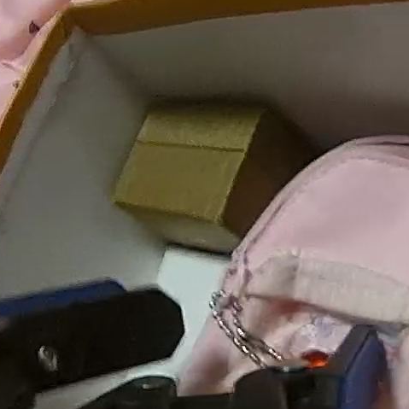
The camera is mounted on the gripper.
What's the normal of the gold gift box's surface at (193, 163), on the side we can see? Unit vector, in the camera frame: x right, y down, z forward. [-0.58, -0.38, -0.72]
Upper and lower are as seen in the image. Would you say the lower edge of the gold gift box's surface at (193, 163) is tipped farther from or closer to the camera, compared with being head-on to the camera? Closer.
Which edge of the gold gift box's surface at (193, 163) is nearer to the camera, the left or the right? Right.
